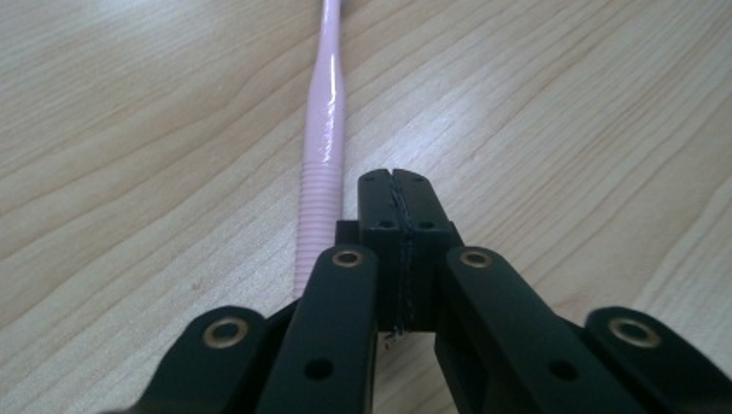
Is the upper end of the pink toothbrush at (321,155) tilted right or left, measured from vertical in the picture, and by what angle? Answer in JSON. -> {"direction": "right", "degrees": 4}
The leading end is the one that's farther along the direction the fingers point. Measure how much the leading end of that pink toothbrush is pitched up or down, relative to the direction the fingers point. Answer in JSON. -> {"direction": "up", "degrees": 51}
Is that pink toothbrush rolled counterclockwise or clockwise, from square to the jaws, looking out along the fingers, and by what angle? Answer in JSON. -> {"direction": "clockwise", "degrees": 2}
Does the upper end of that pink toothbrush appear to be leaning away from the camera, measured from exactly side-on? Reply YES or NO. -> YES
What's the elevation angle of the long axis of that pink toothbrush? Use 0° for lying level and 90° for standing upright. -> 1°.
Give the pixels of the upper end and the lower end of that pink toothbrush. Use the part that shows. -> (333,0) and (311,296)
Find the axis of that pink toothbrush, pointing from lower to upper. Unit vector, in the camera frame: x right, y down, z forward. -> x=0.02, y=-0.93, z=0.37
